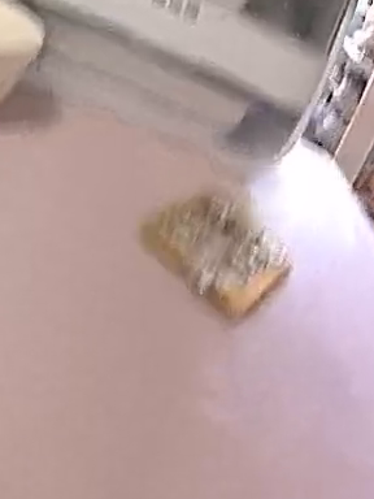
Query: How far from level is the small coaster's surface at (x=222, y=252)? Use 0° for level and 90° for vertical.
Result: 2°
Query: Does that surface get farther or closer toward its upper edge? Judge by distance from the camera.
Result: farther
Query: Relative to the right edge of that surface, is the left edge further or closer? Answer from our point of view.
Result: closer
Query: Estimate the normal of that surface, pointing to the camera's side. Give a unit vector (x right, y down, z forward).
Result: [0.45, -0.76, -0.46]
